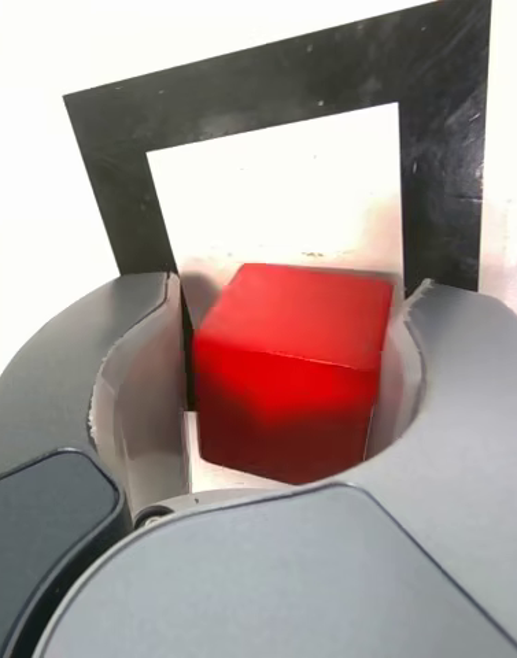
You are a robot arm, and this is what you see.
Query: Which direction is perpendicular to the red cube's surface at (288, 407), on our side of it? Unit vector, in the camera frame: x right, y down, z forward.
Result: [-0.34, 0.41, -0.84]
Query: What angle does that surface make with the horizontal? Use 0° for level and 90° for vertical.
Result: 16°
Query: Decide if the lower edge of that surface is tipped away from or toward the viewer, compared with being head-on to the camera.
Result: Away
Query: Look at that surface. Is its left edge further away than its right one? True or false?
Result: True
